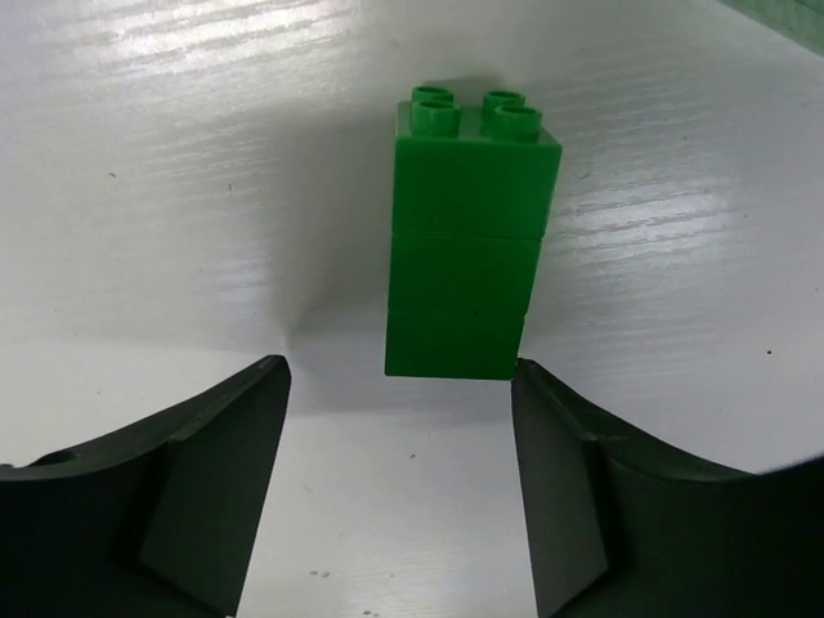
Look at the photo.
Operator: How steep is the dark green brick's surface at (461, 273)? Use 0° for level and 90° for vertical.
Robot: 2°
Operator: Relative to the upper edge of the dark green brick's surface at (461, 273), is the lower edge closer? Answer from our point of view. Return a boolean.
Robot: false
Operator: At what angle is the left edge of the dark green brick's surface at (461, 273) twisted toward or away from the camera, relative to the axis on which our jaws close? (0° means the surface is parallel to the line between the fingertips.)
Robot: 0°
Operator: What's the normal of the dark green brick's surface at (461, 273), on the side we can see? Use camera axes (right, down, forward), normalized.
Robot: [-0.01, 0.53, -0.85]
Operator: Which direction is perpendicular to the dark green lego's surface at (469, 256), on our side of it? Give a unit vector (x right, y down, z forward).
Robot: [-0.01, 0.52, -0.86]
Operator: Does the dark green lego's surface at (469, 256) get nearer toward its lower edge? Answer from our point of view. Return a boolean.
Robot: false
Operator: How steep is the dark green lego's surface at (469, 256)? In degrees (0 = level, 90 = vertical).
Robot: 2°
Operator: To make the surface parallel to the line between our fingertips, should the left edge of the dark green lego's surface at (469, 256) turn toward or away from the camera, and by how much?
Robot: 0°
